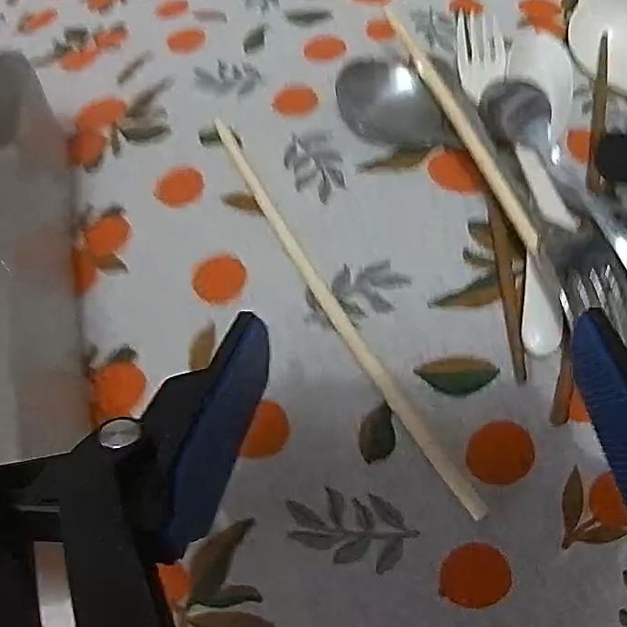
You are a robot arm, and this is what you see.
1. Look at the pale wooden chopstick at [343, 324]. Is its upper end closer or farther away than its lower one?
farther away
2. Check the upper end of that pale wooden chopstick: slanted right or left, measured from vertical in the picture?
left
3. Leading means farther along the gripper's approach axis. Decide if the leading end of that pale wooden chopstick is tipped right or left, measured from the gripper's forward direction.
left
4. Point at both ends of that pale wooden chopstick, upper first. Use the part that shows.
[216, 121] and [484, 516]
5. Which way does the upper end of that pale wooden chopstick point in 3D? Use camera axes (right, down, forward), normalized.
[-0.49, -0.77, 0.42]
